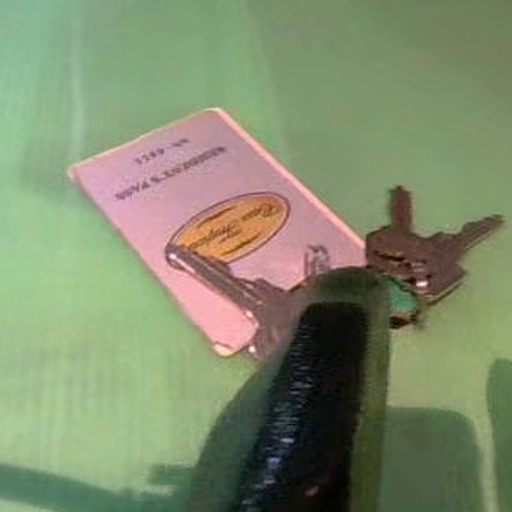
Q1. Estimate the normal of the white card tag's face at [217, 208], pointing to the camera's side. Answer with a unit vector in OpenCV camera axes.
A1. x=0.00, y=-0.64, z=-0.77

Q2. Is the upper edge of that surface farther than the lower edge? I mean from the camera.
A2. Yes.

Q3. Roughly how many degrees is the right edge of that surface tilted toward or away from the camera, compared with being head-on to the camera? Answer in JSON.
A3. {"direction": "toward", "degrees": 3}

